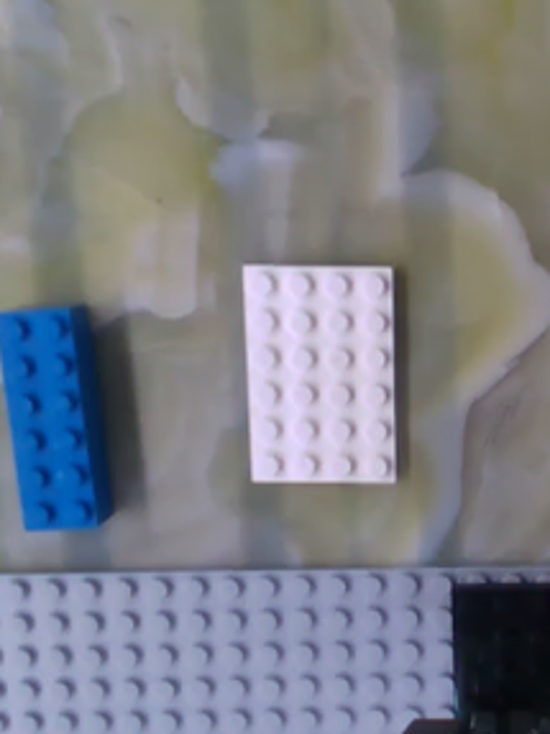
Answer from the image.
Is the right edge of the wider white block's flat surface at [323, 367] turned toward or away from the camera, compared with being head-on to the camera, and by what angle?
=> Toward by 11 degrees.
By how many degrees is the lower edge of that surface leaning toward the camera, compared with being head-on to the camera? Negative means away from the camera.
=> -7
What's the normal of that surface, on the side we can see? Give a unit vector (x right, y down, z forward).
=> x=-0.22, y=0.13, z=-0.97
